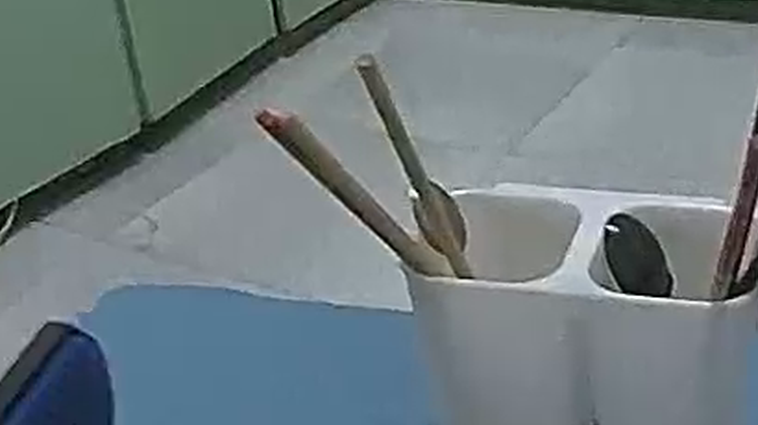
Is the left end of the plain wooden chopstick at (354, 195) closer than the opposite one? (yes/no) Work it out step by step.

Ends: left (265, 107); right (444, 282)
Axis, right to left (right, down, forward): x=-0.59, y=-0.58, z=-0.56
Result: Yes.

